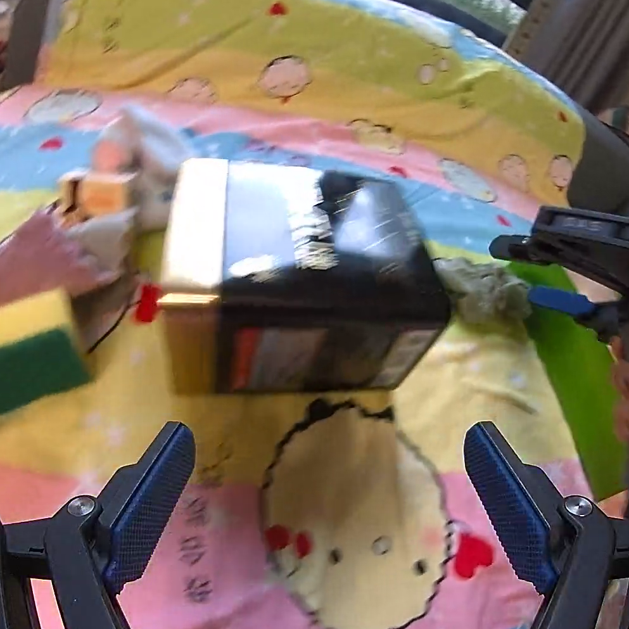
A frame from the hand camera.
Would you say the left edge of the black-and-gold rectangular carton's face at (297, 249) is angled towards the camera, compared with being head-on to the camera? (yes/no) yes
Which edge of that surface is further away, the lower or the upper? the upper edge
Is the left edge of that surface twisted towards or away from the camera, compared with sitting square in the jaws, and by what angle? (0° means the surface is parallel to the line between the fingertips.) 14 degrees towards the camera
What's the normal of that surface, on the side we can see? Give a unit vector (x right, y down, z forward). (0.22, -0.59, -0.78)
